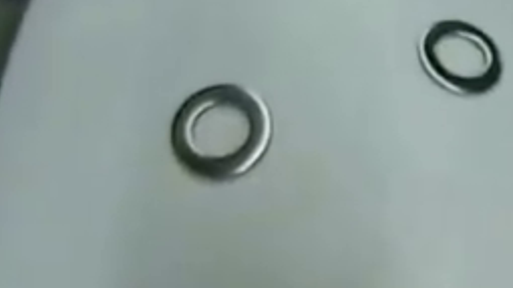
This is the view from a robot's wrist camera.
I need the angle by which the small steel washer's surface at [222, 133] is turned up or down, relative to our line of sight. up by 26°
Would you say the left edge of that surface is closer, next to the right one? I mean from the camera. no
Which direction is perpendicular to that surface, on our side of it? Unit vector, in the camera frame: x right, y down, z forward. (-0.12, -0.40, -0.91)
